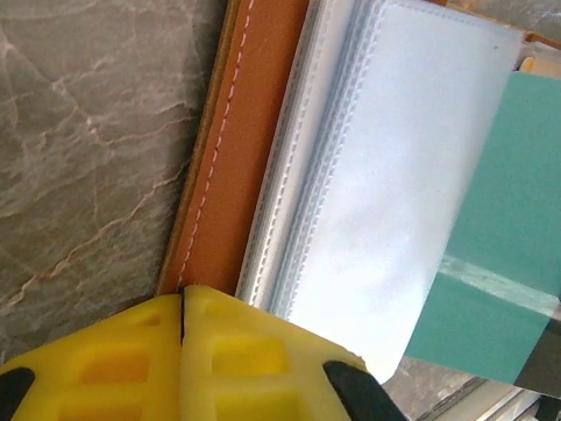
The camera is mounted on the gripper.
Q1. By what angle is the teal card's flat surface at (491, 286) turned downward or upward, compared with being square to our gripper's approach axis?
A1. upward by 5 deg

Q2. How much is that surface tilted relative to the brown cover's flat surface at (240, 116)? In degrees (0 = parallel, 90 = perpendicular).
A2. 29 deg

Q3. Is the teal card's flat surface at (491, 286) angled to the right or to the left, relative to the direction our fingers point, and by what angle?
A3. to the left by 6 deg

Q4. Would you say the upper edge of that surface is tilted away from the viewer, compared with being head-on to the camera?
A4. no

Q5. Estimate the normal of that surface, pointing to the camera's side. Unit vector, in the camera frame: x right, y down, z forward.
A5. (0.06, 0.49, -0.87)

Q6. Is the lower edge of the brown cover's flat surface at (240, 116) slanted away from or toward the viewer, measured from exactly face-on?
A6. away from the viewer

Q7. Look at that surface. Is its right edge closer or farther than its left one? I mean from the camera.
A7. farther

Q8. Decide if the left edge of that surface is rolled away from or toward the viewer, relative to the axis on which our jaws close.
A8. toward the viewer

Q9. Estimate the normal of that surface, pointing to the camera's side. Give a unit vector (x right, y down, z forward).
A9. (0.54, 0.45, -0.71)

